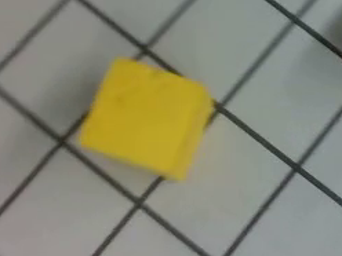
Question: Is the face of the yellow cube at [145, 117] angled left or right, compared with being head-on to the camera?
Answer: Left

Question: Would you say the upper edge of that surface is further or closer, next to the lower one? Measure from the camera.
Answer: Further

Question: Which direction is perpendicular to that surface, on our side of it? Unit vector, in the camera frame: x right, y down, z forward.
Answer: x=-0.18, y=-0.22, z=-0.96

